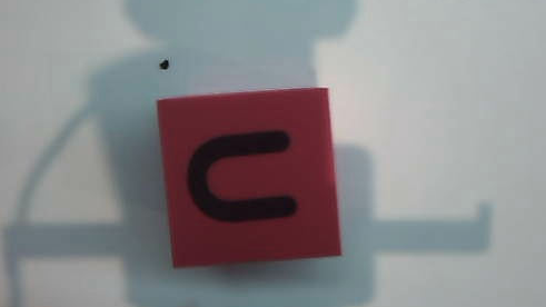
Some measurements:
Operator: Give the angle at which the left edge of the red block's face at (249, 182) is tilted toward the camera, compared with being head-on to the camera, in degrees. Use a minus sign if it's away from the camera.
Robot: -3
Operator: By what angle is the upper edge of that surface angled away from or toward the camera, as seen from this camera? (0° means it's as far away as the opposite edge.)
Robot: 9° toward
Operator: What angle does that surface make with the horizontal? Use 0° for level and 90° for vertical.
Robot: 0°
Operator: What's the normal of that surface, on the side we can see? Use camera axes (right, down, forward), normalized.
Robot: [-0.01, 0.11, -0.99]
